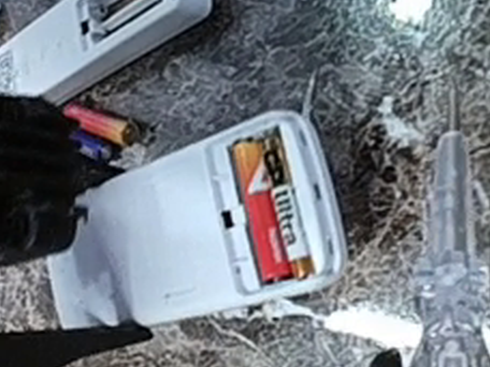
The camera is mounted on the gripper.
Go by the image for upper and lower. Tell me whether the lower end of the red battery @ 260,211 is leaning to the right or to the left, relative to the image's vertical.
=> right
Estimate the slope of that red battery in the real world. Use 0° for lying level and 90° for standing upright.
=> 3°
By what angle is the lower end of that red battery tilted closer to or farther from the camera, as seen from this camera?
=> 10° closer
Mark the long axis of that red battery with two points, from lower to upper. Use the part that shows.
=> 278,280 and 243,141
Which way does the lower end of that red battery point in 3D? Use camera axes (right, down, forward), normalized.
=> x=0.22, y=0.95, z=-0.21
